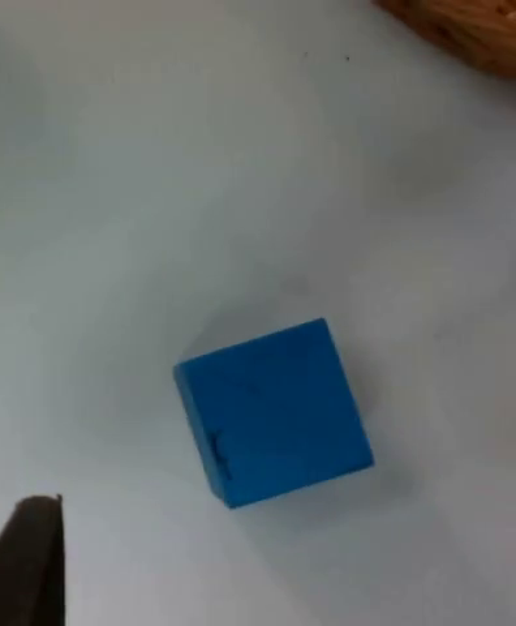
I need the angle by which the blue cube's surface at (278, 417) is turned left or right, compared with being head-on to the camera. Right by 11°.
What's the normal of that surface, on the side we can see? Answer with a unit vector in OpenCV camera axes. (0.16, -0.13, -0.98)
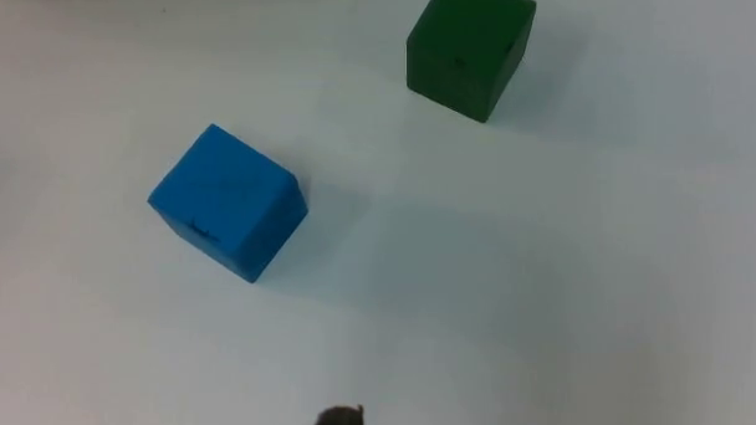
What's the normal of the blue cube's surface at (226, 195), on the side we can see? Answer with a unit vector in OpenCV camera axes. (-0.06, -0.37, -0.93)
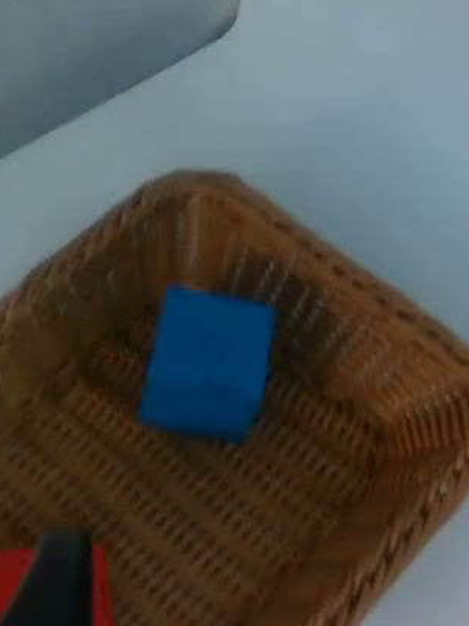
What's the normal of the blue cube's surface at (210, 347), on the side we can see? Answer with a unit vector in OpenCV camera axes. (0.17, -0.50, -0.85)
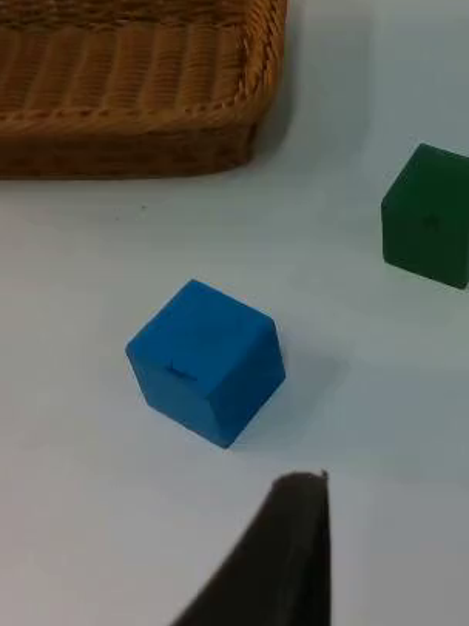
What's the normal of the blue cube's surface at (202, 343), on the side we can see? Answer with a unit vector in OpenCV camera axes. (-0.17, -0.62, -0.77)
